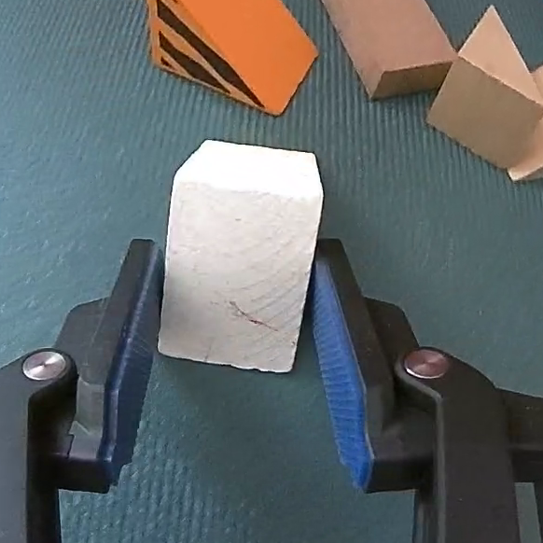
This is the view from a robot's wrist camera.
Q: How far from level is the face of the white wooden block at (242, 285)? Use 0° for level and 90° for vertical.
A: 48°.
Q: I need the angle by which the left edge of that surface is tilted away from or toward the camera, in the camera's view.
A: Away by 5°.
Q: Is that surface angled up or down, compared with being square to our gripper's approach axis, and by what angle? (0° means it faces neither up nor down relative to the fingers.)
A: Up by 6°.
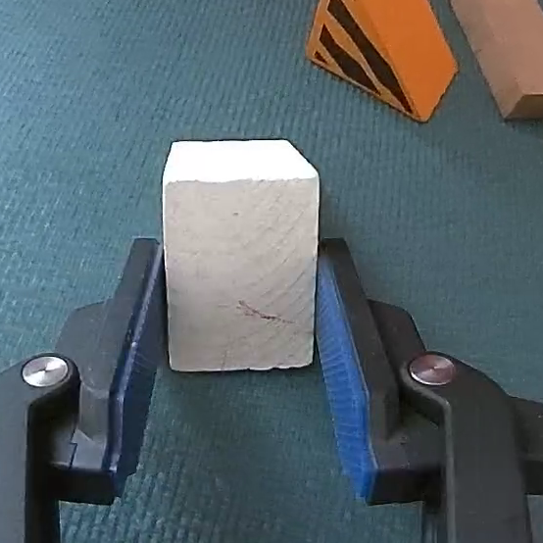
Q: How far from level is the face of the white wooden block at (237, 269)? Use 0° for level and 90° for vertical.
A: 45°.
